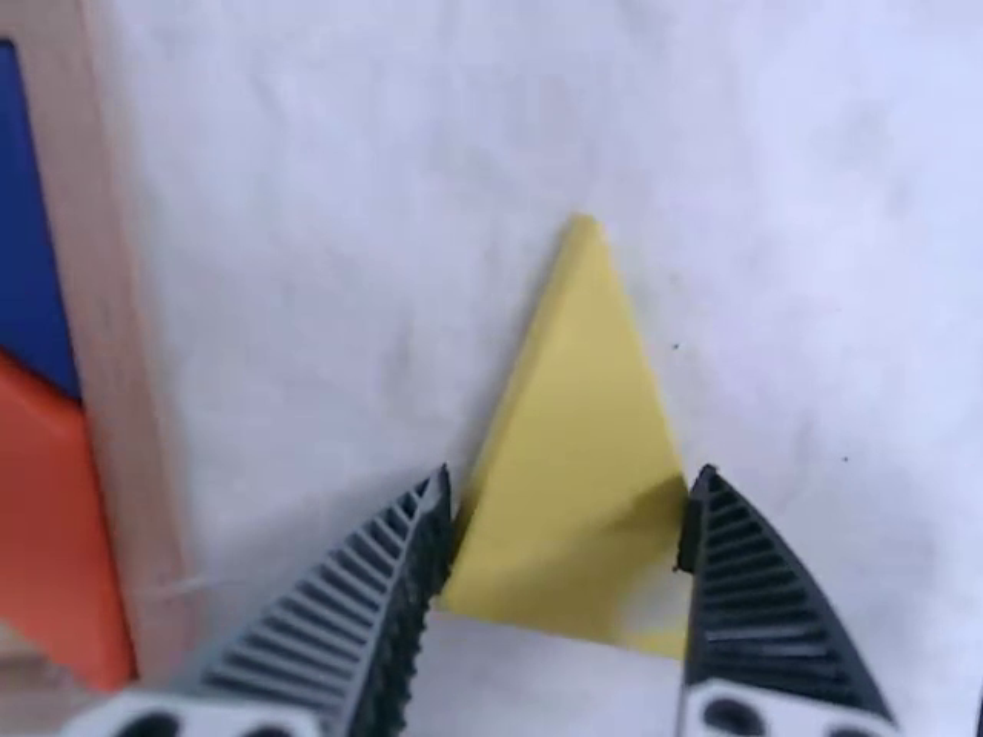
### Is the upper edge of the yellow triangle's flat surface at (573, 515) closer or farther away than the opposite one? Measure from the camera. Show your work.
Normal (right, down, forward): (0.15, 0.29, -0.95)
Result: closer

